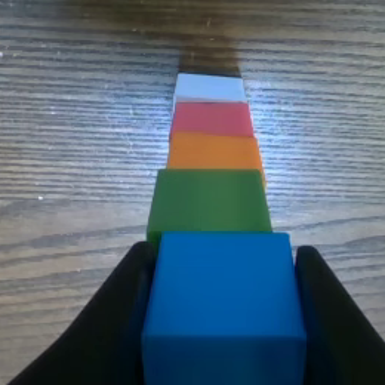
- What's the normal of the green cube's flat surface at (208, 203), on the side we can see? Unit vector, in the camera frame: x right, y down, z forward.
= (0.04, -0.82, -0.57)
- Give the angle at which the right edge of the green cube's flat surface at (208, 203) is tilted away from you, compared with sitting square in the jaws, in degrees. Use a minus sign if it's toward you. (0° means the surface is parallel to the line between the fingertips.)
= 3
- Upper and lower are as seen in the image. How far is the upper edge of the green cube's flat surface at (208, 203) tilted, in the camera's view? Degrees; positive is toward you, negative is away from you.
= -54
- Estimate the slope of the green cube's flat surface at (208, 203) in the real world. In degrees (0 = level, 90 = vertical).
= 85°
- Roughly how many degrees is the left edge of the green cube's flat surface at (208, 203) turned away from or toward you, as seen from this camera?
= 5° toward
